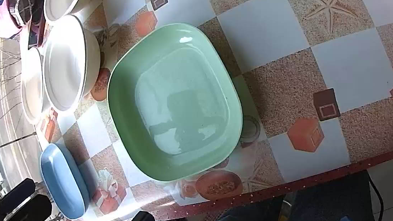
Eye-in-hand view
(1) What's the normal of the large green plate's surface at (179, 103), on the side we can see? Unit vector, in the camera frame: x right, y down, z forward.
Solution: [-0.43, 0.16, -0.89]
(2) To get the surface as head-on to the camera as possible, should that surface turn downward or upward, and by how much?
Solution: Turn it 9° upward
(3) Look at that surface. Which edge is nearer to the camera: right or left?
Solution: The right edge
